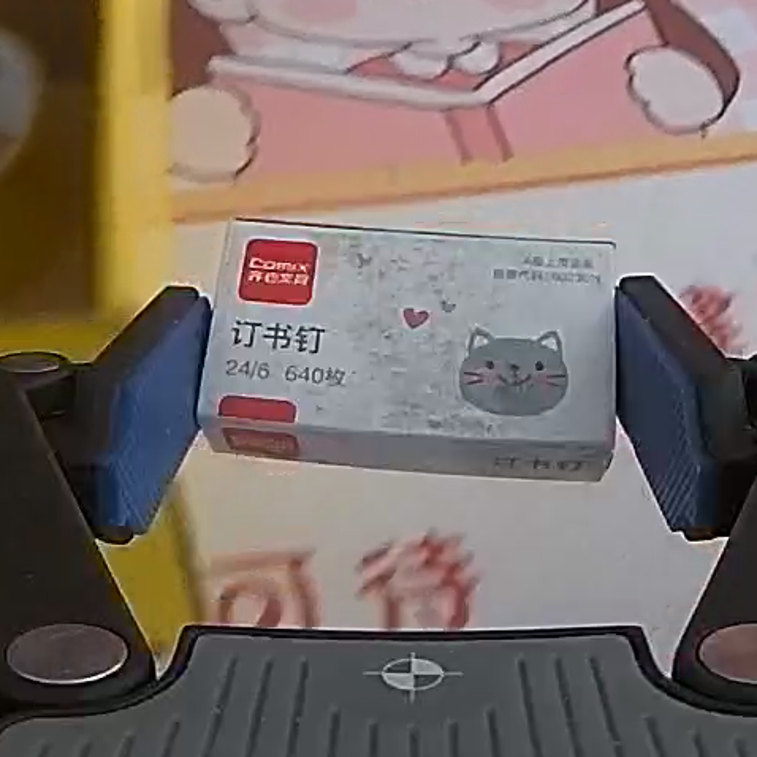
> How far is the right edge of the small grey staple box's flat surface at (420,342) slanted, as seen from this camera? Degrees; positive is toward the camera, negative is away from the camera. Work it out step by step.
Normal (right, down, forward): x=-0.05, y=-0.42, z=-0.90
Result: 1
